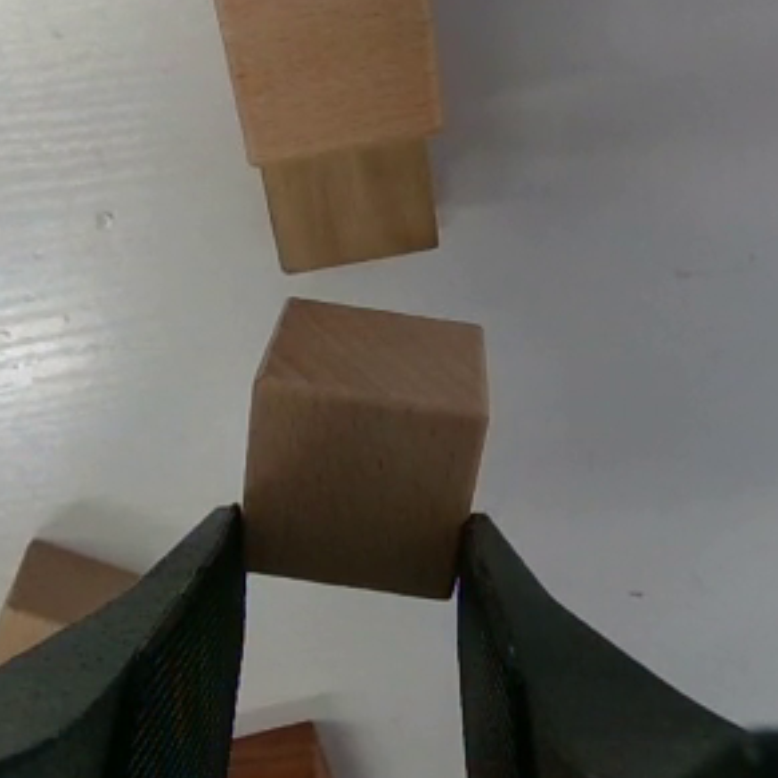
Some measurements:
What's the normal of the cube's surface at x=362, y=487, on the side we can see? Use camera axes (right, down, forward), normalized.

x=-0.06, y=0.41, z=-0.91

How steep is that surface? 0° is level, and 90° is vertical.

9 degrees

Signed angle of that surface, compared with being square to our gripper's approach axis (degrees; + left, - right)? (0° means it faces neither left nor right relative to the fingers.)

3

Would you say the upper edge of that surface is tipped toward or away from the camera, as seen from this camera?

toward

